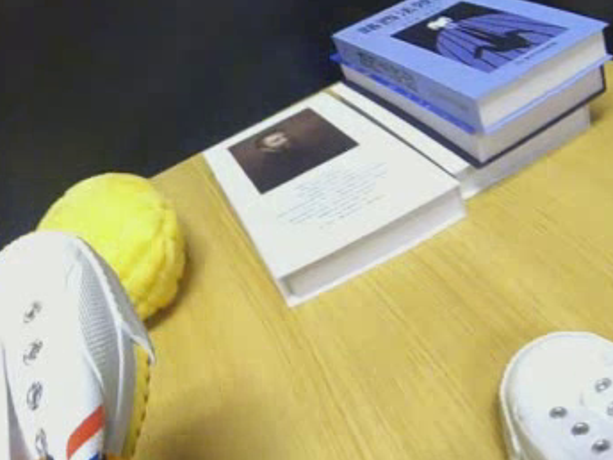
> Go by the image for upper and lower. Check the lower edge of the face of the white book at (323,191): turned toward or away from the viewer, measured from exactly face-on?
toward
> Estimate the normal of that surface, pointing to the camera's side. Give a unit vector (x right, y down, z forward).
x=-0.32, y=-0.73, z=-0.61
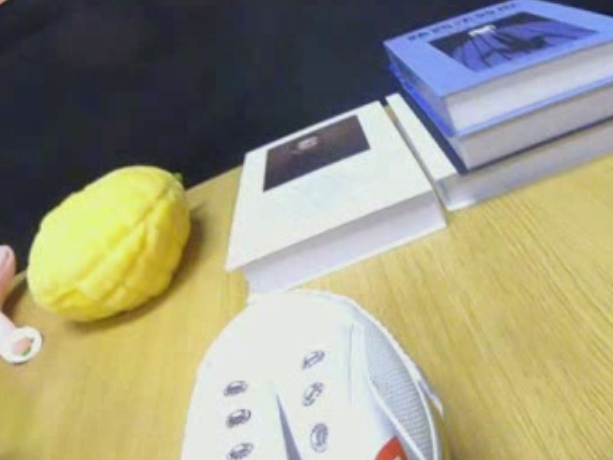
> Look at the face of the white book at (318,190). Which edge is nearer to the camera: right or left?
right
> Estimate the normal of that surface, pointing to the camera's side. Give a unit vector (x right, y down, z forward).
x=-0.44, y=-0.78, z=-0.44
